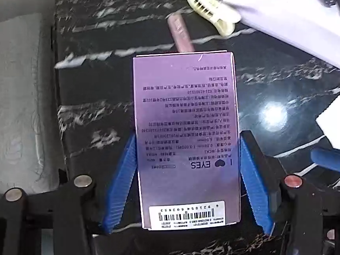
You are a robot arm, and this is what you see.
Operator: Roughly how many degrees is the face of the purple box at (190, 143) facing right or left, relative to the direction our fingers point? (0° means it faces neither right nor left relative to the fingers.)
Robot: right by 2°
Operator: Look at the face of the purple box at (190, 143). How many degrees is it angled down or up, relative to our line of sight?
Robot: down by 7°
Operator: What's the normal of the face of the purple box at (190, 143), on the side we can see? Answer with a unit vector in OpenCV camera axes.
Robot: (-0.02, 0.05, -1.00)
